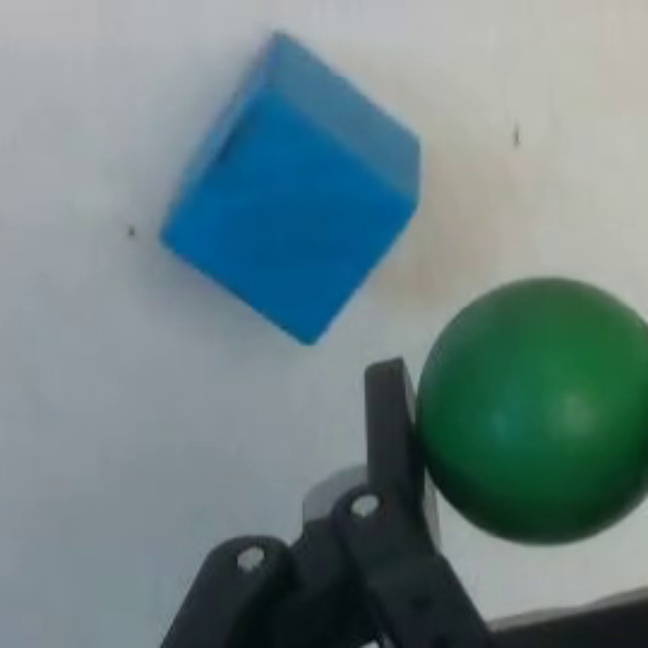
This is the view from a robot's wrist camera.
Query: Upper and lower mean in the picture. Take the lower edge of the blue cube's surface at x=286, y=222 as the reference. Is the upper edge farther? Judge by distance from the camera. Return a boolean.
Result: false
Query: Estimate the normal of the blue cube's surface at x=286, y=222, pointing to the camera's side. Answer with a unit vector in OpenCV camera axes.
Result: (-0.08, 0.43, -0.90)
